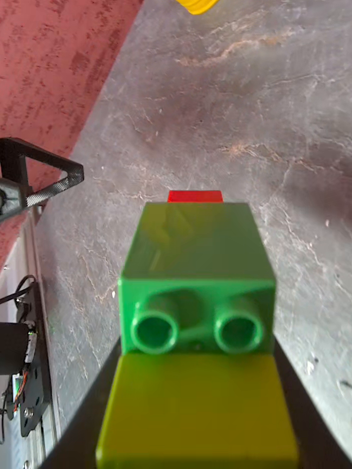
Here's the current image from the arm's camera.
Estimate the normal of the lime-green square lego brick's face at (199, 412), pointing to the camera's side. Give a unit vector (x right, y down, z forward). (-0.01, -0.88, -0.48)
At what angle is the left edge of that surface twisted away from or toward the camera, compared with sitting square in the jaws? 0 degrees
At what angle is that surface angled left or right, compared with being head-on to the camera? 2 degrees right
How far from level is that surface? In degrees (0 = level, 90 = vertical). 62 degrees
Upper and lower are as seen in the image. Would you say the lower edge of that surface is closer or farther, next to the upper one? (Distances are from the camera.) closer
